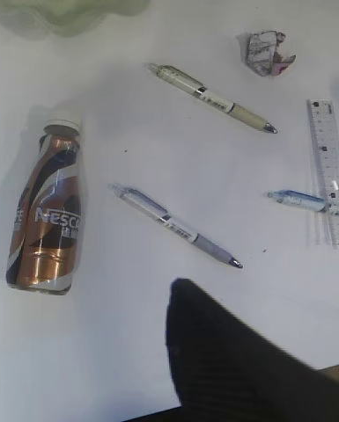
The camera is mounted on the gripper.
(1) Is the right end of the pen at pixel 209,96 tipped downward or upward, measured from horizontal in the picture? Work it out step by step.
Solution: Ends: right 275,133; left 147,61
Result: Downward
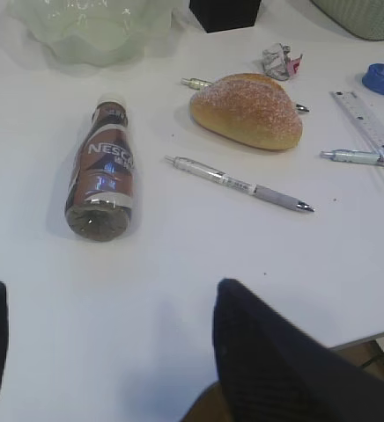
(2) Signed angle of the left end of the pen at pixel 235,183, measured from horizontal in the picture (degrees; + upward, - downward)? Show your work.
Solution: Ends: left 165,157; right 313,212
Result: 20
